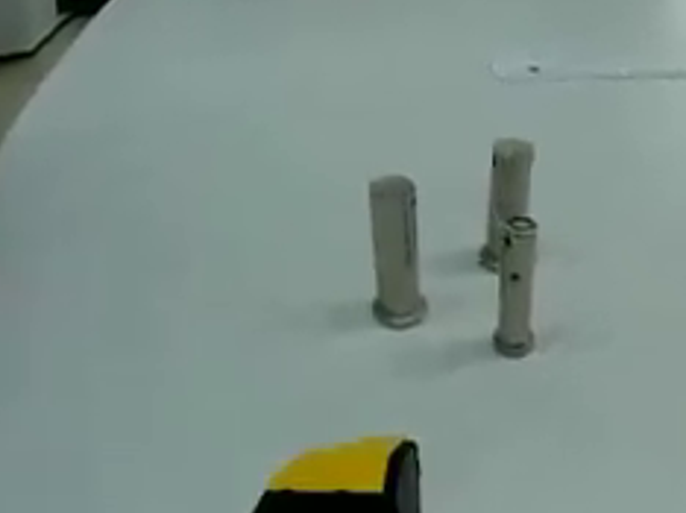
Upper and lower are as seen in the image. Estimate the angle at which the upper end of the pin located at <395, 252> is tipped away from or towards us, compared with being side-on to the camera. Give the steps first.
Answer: Ends: upper <393, 177>; lower <400, 327>
Axis, lower to upper (right, down, forward): x=-0.08, y=-0.79, z=-0.61
Result: Towards us by 38 deg
